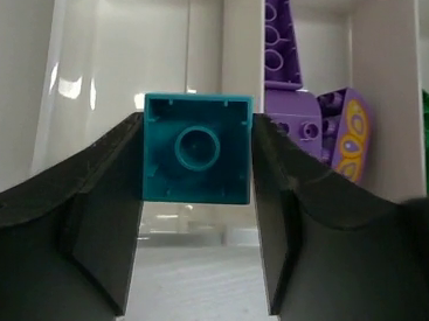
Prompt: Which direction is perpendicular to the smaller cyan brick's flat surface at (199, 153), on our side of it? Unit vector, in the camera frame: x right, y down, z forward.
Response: (0.04, 0.10, -0.99)

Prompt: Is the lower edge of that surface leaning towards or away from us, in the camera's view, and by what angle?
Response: away from us by 5°

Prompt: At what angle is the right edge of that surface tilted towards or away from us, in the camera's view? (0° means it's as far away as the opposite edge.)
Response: 0°

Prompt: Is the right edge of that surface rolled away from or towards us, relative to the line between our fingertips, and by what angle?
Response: away from us by 4°

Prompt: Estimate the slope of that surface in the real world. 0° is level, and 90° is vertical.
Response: 15°

